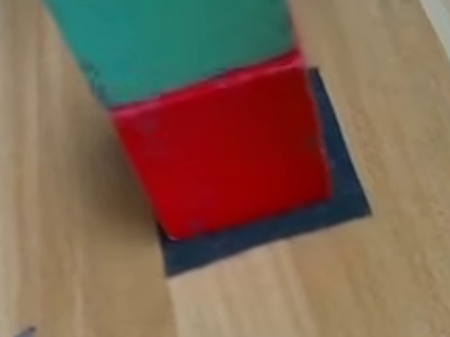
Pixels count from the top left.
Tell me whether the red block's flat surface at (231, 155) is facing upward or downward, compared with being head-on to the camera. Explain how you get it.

Normal (right, down, forward): [0.13, 0.68, -0.72]
Result: down

